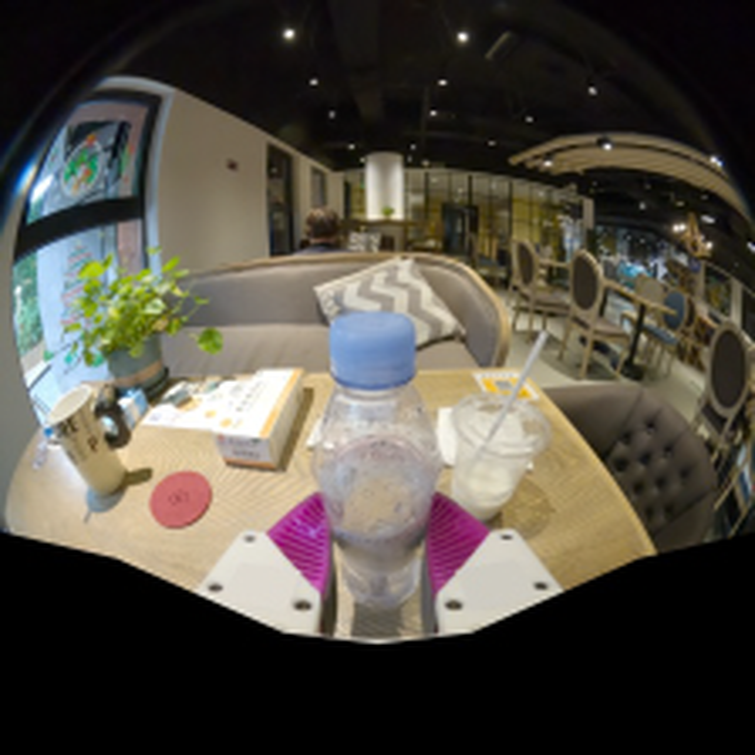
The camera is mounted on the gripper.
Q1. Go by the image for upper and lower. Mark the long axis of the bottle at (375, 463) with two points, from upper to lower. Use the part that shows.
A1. (369, 314) and (383, 608)

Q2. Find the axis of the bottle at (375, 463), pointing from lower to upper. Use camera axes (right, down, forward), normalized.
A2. x=-0.03, y=-0.94, z=-0.33

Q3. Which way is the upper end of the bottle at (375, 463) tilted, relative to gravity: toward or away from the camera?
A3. Away from the camera

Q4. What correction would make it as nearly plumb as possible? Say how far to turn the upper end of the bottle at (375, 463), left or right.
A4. Turn it right by 2 degrees

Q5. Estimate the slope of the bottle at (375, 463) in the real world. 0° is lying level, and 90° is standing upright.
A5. 81 degrees

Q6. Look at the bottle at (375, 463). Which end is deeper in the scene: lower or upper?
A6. The lower end

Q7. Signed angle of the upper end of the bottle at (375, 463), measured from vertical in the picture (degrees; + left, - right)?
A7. 3

